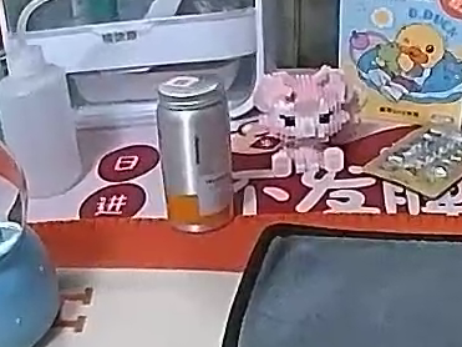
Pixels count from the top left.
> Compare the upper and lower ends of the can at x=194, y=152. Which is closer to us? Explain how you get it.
Ends: upper x=188, y=73; lower x=202, y=231
Axis, lower to upper (right, down, forward): x=-0.08, y=-0.91, z=-0.40
Result: upper
